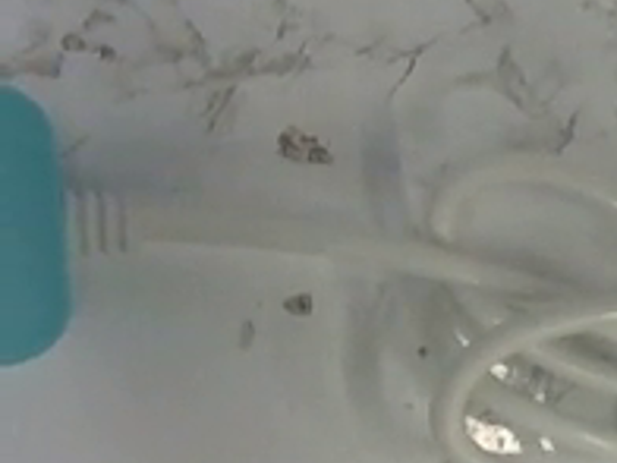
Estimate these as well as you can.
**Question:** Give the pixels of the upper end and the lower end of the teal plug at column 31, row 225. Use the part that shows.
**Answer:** column 26, row 87 and column 37, row 362

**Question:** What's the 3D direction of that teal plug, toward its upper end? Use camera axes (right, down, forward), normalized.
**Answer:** [-0.03, -1.00, 0.05]

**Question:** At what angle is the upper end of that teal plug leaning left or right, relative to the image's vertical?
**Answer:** 2 degrees left

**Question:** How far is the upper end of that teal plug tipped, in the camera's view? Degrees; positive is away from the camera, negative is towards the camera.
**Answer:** 3

